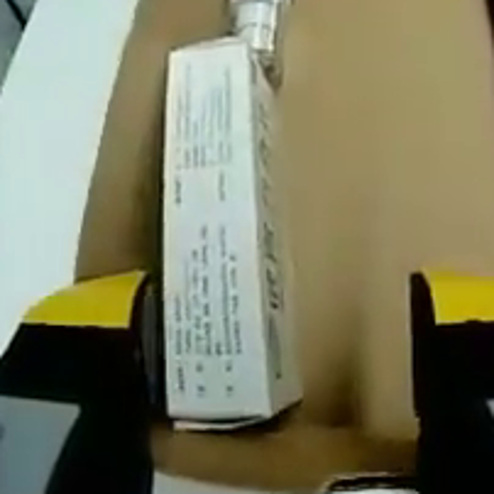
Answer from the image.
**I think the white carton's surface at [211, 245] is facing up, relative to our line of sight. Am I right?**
yes

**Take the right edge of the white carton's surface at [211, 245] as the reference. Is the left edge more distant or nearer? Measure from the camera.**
more distant

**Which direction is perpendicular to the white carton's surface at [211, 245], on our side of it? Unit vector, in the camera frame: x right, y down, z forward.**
(-0.14, -0.21, -0.97)

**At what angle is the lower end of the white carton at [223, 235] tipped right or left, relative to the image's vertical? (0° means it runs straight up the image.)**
4 degrees right

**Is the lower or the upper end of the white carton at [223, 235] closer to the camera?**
lower

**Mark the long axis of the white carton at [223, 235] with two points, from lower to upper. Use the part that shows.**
[240, 426] and [213, 40]

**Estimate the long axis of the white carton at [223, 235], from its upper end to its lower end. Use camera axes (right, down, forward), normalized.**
(0.08, 0.98, -0.19)

